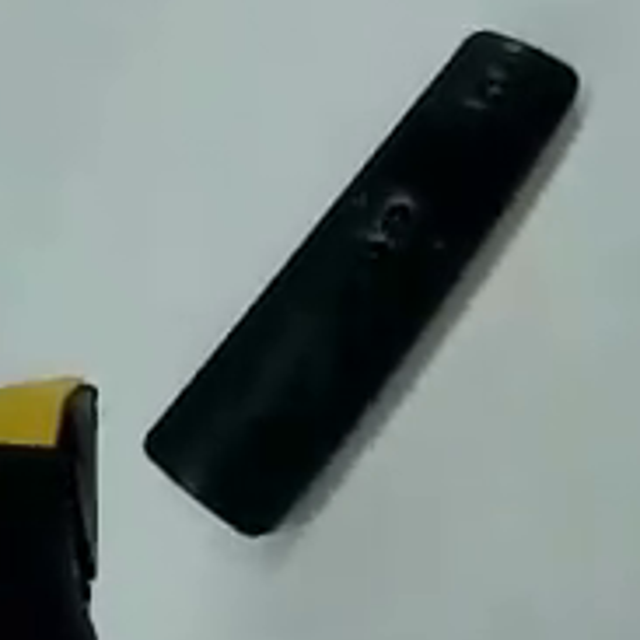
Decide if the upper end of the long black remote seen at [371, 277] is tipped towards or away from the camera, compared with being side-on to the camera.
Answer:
Away from the camera
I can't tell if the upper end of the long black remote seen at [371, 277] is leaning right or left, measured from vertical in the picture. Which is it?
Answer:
Right
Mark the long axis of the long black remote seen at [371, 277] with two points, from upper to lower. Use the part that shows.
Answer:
[541, 48] and [193, 496]
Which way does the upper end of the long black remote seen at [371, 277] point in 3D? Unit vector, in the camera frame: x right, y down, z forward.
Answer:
x=0.61, y=-0.78, z=0.15
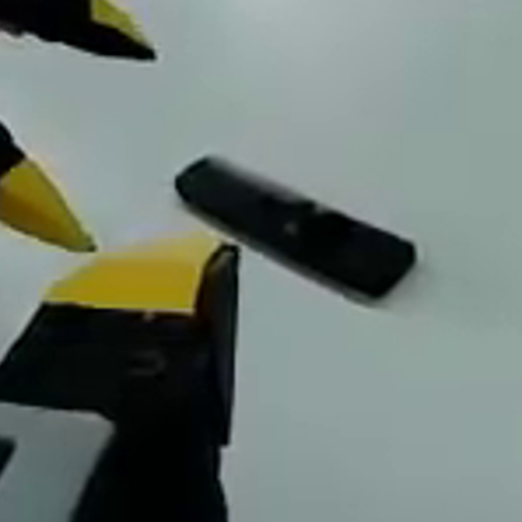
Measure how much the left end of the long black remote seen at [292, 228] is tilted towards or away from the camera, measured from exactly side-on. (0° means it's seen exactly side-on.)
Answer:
37 degrees away from the camera
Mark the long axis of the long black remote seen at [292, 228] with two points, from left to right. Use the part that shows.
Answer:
[182, 169] and [406, 281]
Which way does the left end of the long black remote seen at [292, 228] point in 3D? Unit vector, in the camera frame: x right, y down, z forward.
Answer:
x=-0.70, y=-0.39, z=0.60
